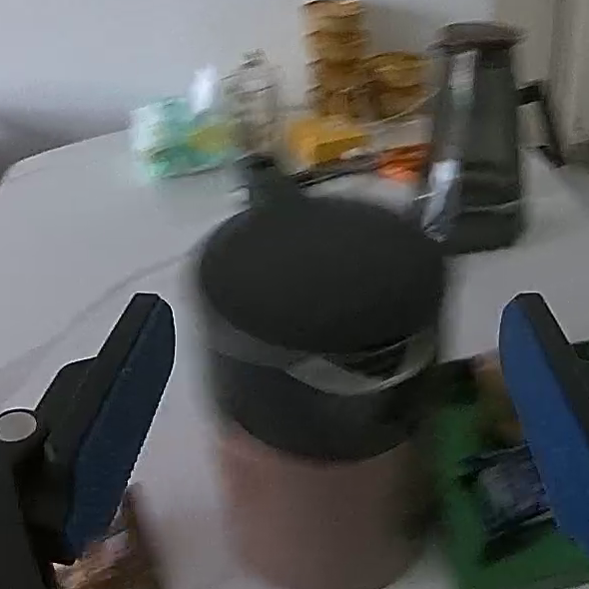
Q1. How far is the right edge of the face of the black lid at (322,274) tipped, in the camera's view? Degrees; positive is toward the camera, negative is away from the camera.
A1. 3

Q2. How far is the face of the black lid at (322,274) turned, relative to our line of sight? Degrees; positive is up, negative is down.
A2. 45

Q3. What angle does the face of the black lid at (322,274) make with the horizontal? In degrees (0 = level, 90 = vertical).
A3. 7 degrees

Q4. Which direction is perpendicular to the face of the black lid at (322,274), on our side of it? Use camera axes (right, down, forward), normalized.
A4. x=-0.07, y=-0.68, z=-0.73

